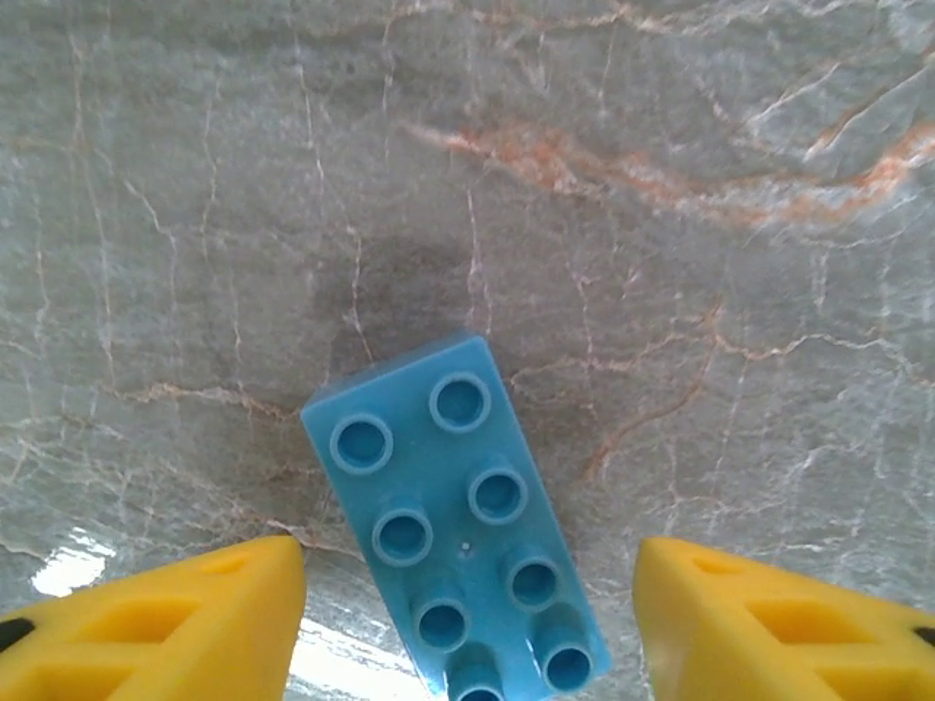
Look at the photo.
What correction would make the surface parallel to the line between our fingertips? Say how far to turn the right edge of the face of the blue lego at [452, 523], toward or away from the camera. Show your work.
Normal (right, down, forward): (0.13, 0.11, -0.99)
Line between the fingertips: (1.00, -0.02, -0.01)
Result: turn it toward the camera by 8 degrees

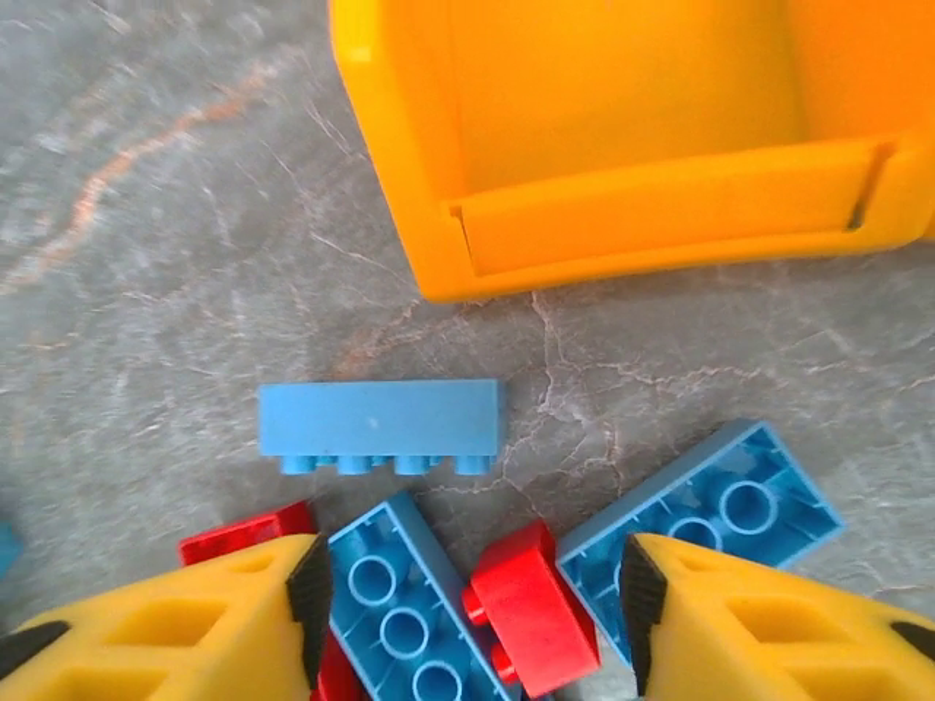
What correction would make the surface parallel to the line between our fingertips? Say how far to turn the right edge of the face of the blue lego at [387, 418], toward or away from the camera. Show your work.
Normal (right, down, forward): (-0.14, -0.03, -0.99)
Line between the fingertips: (1.00, 0.00, -0.01)
Result: turn it away from the camera by 8 degrees

